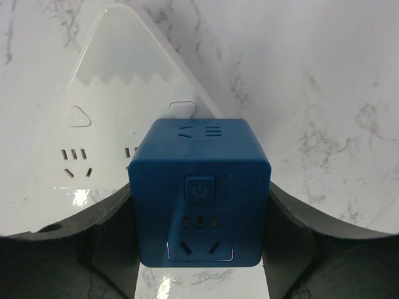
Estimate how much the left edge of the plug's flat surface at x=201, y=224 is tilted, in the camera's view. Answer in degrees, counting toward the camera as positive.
0

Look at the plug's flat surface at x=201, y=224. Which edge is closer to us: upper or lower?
Upper

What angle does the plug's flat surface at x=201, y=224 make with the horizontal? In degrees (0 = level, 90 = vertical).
3 degrees

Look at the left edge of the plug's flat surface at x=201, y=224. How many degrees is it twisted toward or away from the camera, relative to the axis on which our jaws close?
0 degrees

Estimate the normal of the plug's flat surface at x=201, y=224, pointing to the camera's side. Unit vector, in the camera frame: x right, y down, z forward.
x=-0.01, y=0.31, z=-0.95

